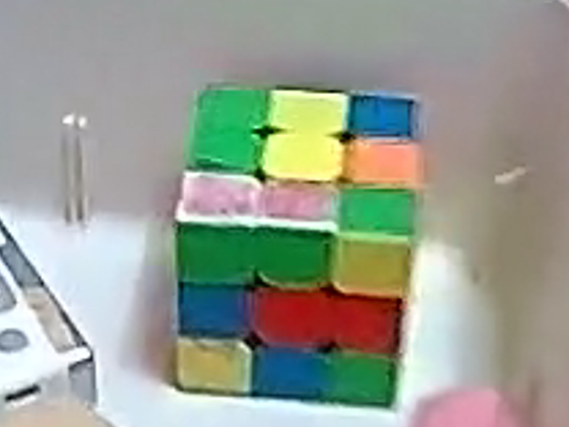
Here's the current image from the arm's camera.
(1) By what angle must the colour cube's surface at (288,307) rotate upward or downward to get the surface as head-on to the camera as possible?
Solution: Turn it 41 deg upward.
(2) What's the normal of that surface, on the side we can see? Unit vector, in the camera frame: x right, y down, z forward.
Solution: x=-0.11, y=0.61, z=-0.78
